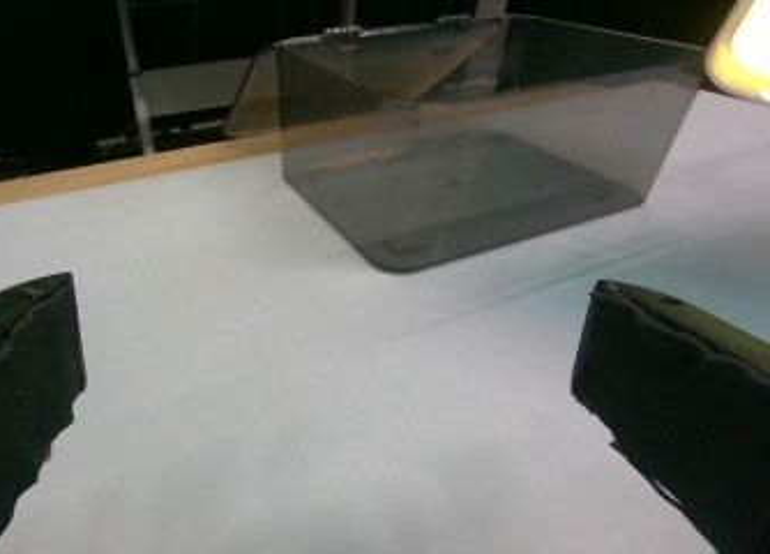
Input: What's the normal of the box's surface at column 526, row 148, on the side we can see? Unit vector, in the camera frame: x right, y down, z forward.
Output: [0.52, 0.56, -0.65]
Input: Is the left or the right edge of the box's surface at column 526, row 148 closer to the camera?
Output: left
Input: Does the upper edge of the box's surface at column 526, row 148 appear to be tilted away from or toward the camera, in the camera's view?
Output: toward
